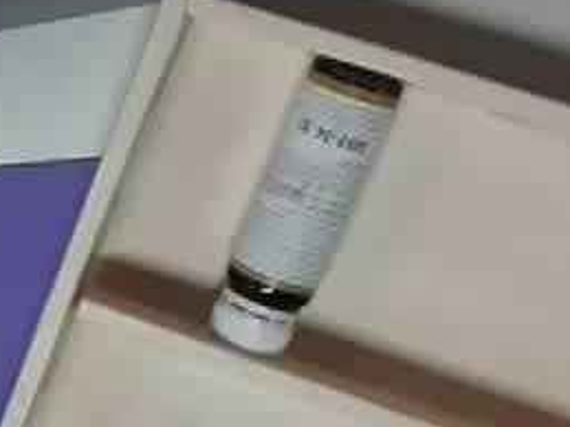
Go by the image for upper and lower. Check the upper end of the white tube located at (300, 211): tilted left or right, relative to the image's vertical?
Right.
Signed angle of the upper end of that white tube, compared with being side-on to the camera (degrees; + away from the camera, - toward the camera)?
-13
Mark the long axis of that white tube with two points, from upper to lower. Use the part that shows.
(360, 65) and (242, 352)
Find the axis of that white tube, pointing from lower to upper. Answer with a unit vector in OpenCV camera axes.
(0.34, -0.91, -0.22)
